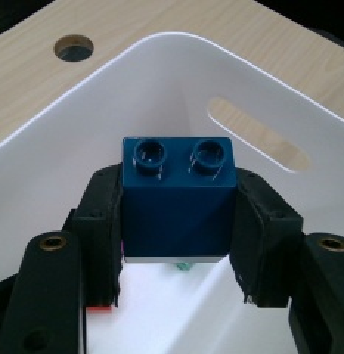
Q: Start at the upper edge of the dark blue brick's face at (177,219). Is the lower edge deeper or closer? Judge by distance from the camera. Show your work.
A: Normal (right, down, forward): x=0.07, y=0.36, z=-0.93
Result: deeper
